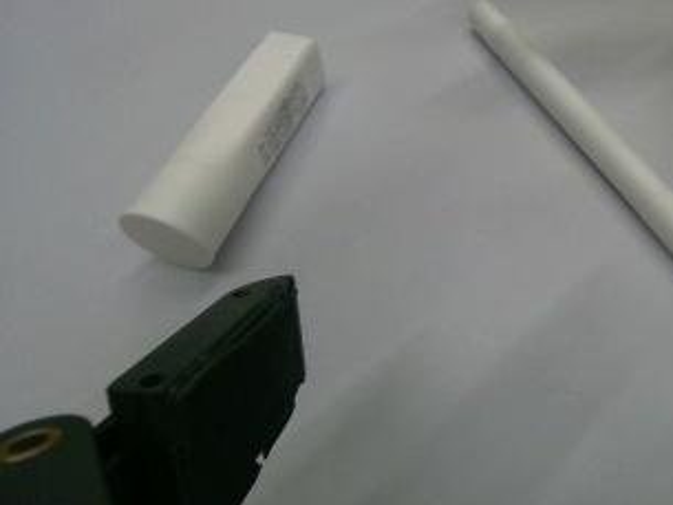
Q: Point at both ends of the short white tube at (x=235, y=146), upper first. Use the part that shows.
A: (x=308, y=37) and (x=161, y=258)
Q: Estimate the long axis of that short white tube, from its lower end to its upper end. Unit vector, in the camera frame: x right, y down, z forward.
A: (0.34, -0.81, 0.48)
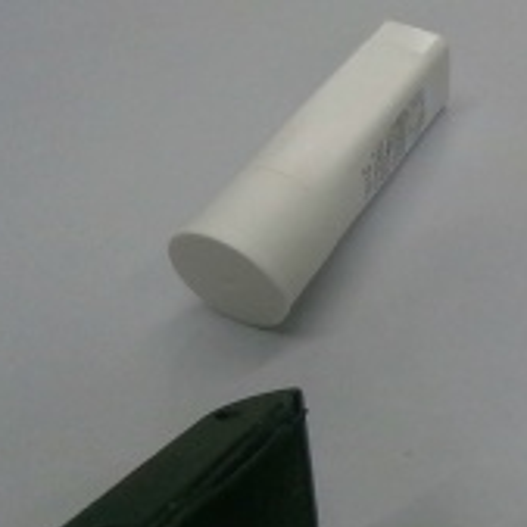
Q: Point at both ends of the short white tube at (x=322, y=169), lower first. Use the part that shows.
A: (x=205, y=303) and (x=441, y=35)
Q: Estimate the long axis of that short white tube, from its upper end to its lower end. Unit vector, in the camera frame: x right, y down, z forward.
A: (-0.54, 0.66, -0.52)
